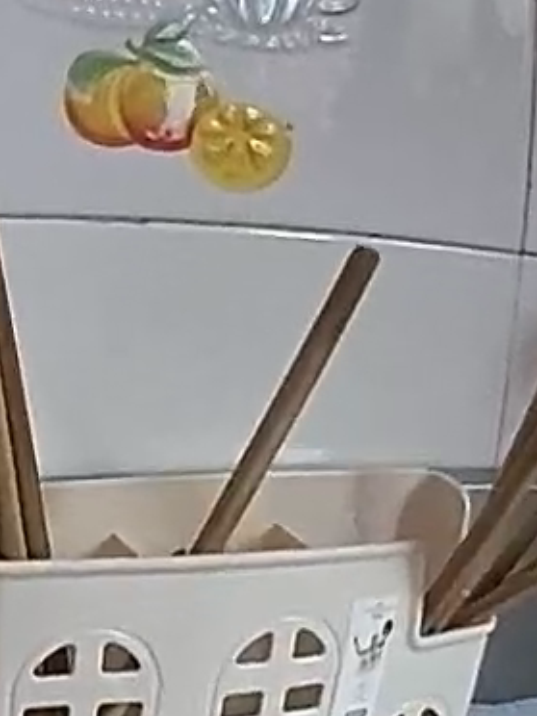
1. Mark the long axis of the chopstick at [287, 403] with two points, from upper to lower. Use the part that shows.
[370, 246] and [200, 559]
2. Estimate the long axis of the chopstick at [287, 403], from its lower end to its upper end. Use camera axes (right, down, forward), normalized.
[0.48, -0.88, -0.06]
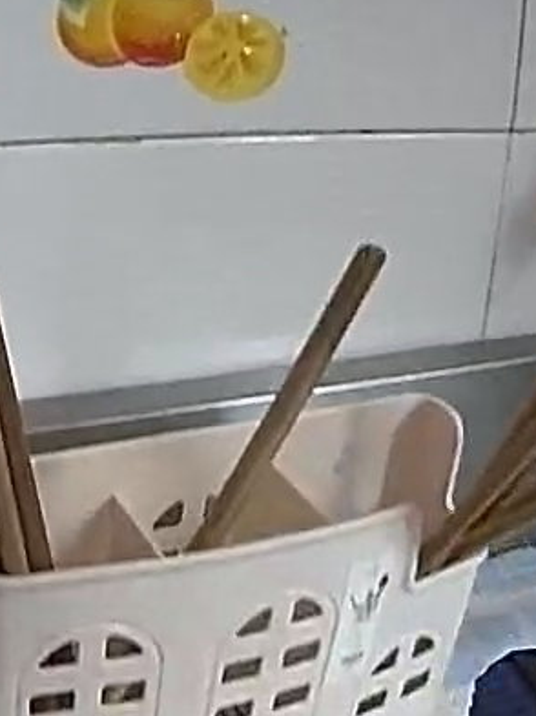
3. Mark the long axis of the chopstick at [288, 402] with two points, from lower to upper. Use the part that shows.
[195, 557] and [376, 244]
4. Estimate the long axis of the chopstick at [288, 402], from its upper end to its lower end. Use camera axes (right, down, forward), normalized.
[-0.48, 0.85, 0.24]
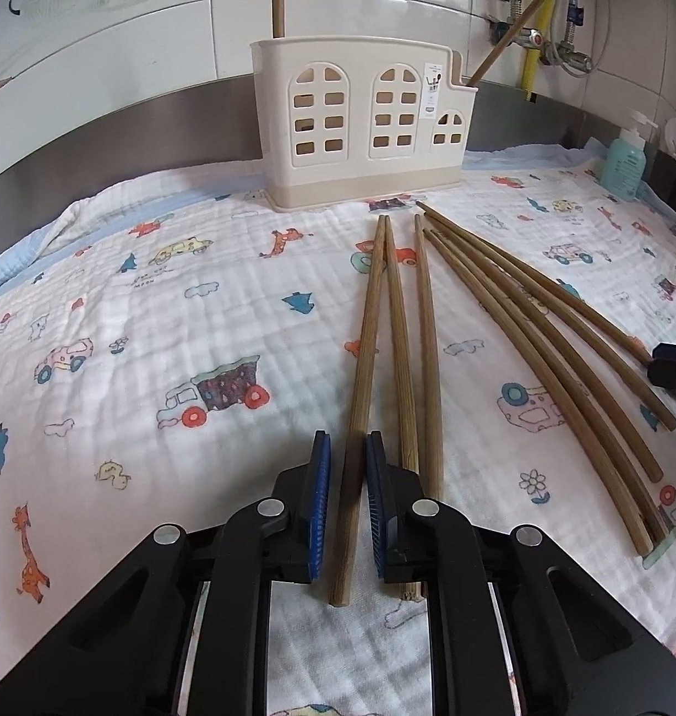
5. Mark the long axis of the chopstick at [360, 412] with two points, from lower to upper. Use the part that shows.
[335, 606] and [381, 215]
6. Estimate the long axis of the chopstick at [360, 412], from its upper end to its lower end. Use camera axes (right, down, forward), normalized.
[-0.14, 0.79, -0.60]
